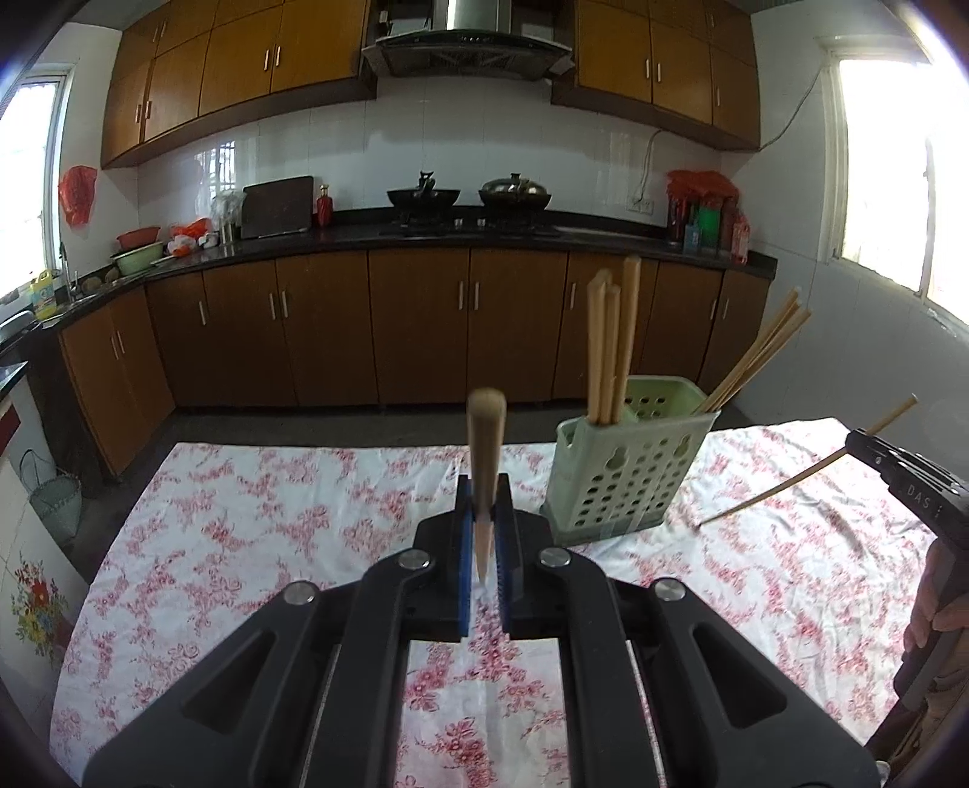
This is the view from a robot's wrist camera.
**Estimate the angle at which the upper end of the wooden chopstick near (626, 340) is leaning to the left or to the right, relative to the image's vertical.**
Right by 6°.

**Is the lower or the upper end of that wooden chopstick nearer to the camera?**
Upper.

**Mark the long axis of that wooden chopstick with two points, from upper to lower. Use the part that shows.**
(633, 256) and (614, 424)

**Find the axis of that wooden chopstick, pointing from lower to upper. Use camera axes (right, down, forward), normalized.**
[-0.17, -0.65, -0.74]

